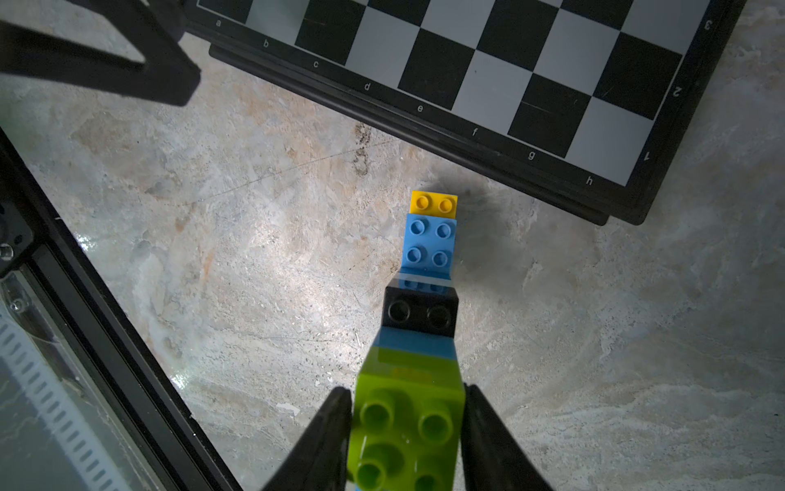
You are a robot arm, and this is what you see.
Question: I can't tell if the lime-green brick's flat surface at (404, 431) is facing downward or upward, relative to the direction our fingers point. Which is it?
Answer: Upward

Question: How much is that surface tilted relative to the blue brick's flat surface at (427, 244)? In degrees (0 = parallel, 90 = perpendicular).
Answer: 10°

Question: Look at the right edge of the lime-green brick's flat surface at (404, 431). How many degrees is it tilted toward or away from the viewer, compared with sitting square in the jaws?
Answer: Toward the viewer by 2°

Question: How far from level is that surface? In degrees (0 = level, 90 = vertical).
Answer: 9°

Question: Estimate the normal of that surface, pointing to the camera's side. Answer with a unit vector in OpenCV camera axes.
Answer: x=-0.06, y=-0.06, z=-1.00

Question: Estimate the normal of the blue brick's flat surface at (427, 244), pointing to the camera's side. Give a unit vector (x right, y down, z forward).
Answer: x=-0.13, y=0.11, z=-0.99

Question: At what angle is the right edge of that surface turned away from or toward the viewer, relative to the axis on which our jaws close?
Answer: Toward the viewer by 6°

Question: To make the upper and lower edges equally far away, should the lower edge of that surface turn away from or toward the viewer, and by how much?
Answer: Turn it toward the viewer by 6°

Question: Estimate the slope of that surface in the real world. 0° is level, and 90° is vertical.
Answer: 1°

